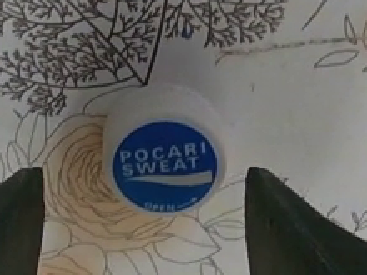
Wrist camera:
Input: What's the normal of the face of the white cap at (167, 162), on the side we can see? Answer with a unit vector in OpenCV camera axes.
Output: (0.05, 0.45, -0.89)
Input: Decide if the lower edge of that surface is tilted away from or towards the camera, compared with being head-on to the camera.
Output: away
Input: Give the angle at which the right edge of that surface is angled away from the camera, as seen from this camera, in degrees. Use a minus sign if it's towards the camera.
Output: 2
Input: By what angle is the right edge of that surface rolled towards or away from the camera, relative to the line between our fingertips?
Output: 0 deg
